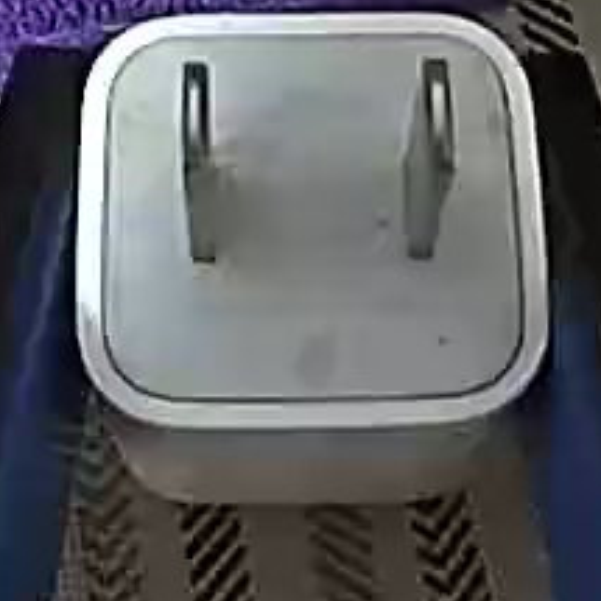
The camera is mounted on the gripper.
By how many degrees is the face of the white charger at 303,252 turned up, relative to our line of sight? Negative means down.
15

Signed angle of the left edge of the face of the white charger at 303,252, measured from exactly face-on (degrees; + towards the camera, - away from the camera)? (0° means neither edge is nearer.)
0

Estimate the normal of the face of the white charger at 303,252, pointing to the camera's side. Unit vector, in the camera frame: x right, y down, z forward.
(0.00, -0.24, -0.97)

